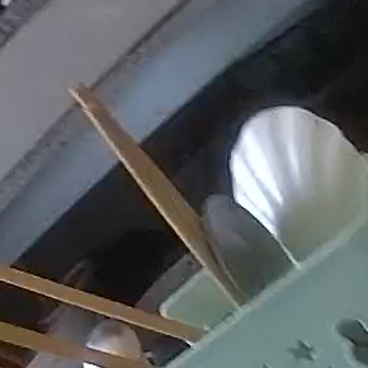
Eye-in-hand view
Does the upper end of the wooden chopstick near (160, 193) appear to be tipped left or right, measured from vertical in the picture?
left
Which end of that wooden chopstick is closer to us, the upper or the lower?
upper
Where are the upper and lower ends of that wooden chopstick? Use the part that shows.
(77, 83) and (244, 302)
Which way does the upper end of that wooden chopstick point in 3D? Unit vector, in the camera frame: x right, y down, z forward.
x=-0.53, y=-0.72, z=-0.45
